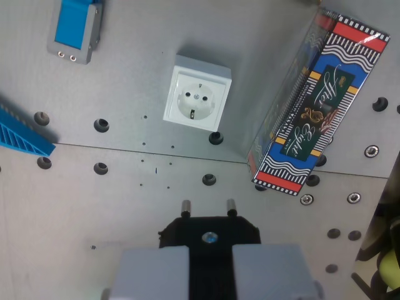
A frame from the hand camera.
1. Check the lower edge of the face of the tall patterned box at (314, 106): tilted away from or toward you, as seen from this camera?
Away
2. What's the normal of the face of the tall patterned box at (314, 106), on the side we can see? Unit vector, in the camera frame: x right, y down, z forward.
(0.02, 0.43, -0.90)
